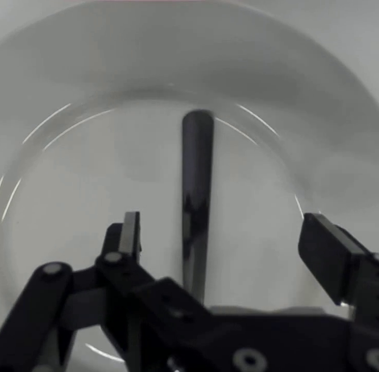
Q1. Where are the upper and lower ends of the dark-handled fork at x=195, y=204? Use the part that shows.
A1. x=197, y=110 and x=194, y=301

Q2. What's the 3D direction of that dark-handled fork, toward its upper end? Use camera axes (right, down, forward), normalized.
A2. [0.01, -0.98, -0.20]

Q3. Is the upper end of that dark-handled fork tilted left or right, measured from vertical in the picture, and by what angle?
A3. right by 1°

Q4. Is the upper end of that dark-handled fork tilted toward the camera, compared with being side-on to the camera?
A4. yes

